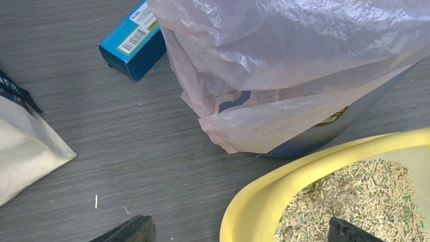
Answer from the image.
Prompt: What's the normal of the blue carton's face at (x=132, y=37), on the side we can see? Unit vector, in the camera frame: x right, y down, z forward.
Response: (-0.02, -0.44, -0.90)

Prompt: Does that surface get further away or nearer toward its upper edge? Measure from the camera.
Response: further away

